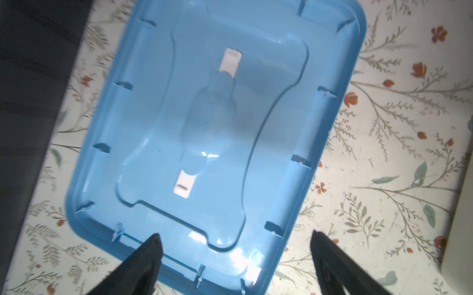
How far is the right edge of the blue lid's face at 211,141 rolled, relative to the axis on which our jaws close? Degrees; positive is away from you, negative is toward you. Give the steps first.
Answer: Normal (right, down, forward): [-0.10, -0.02, -1.00]
Line between the fingertips: [1.00, 0.00, 0.01]
Result: -6
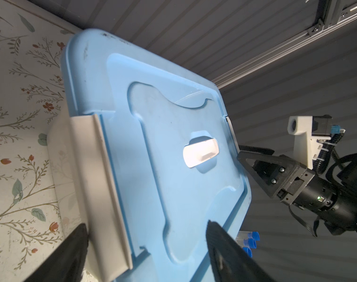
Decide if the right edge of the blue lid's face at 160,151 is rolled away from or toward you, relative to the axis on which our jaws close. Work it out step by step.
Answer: Normal (right, down, forward): [0.82, -0.24, -0.52]
Line between the fingertips: [0.98, 0.00, 0.20]
Result: Away.
